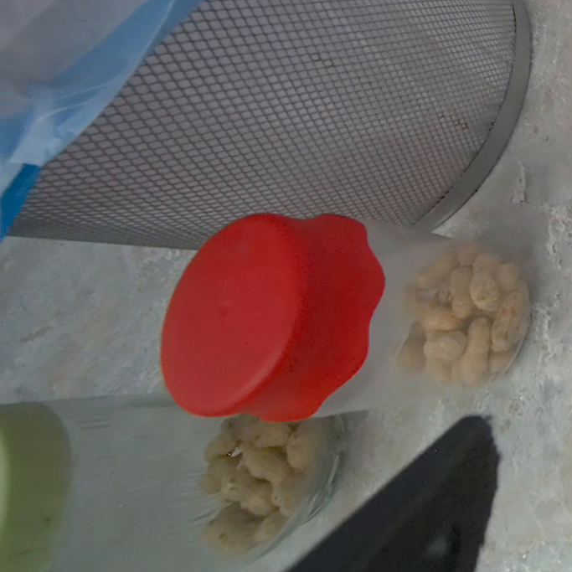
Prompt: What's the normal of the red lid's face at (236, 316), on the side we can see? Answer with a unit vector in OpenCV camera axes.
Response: [-0.76, -0.11, -0.63]

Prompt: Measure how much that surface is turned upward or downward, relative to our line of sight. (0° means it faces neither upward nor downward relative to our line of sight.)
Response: upward by 8°

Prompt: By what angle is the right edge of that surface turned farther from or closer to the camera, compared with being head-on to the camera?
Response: closer to the camera by 53°

